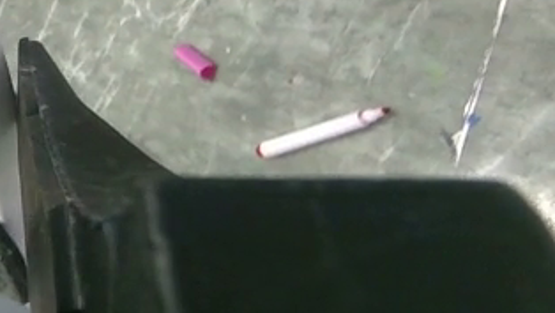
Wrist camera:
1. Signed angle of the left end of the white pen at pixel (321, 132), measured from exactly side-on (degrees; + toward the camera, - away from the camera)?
-34
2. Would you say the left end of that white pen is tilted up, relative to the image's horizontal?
No.
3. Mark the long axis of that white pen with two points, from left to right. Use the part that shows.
(256, 153) and (390, 110)
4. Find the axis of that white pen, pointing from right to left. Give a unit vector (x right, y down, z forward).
[-0.75, 0.27, 0.60]
